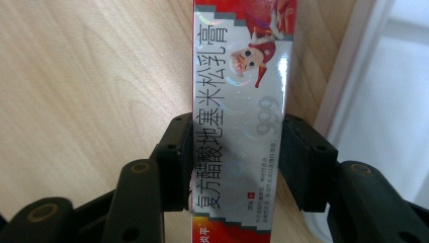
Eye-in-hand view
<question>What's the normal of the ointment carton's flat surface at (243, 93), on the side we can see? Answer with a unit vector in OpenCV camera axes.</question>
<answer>(-0.06, 0.21, -0.98)</answer>
